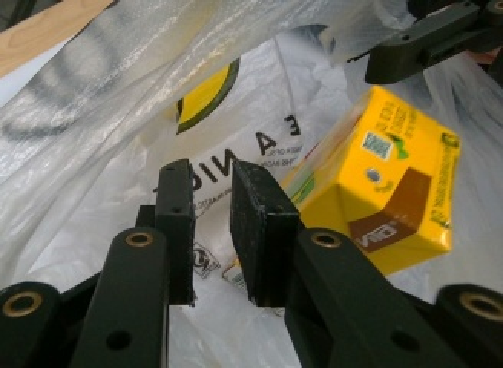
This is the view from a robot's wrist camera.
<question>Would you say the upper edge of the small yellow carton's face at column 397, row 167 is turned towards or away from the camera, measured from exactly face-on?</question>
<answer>Away.</answer>
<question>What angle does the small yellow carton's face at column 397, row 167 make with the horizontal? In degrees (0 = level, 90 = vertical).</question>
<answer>1°.</answer>
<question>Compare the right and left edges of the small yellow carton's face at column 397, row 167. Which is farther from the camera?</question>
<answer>The right edge.</answer>
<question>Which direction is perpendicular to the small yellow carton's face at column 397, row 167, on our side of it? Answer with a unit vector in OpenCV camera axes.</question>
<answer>x=0.35, y=-0.51, z=-0.79</answer>
